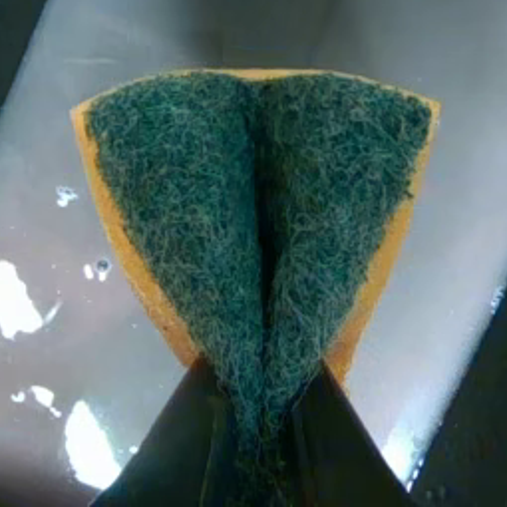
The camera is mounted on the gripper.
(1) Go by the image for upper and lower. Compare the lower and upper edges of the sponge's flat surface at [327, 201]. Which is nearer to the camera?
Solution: lower
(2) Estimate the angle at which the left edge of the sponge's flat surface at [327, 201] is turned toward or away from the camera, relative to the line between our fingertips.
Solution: 2 degrees toward
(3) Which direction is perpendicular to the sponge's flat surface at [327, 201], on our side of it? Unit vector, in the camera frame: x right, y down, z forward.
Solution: [0.03, -0.34, -0.94]
